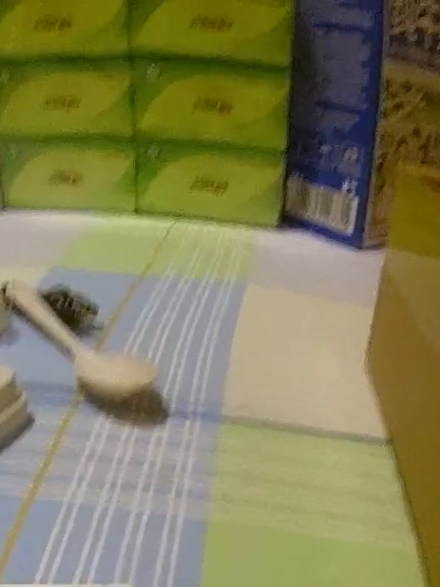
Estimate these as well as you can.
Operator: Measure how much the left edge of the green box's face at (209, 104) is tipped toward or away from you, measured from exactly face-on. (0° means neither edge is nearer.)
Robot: Away by 5°.
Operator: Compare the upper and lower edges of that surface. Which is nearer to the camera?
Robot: Upper.
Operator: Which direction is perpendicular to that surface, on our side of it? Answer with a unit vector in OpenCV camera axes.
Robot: (-0.08, 0.42, -0.90)
